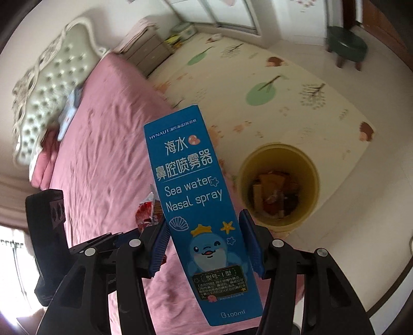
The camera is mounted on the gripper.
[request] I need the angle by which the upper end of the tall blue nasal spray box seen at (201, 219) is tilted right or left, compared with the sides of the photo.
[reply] 17 deg left
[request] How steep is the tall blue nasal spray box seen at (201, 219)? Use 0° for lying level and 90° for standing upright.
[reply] 9 deg
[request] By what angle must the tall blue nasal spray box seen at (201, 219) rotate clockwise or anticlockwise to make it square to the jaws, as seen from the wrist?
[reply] turn it 19 deg clockwise
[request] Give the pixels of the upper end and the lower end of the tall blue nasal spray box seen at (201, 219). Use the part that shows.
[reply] (170, 111) and (237, 324)
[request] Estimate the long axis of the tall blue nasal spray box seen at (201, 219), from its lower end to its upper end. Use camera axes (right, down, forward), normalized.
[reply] (-0.29, -0.93, 0.21)
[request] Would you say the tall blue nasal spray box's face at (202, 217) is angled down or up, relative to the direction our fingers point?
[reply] up
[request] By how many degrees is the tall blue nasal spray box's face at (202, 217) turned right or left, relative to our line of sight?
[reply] 6 deg left
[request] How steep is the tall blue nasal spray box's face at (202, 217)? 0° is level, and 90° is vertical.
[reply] 20 deg
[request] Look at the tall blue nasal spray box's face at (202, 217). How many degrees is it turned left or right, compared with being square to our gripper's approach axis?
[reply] 6 deg left
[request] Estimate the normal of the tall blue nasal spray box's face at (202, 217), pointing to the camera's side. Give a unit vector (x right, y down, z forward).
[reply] (-0.09, -0.19, -0.98)
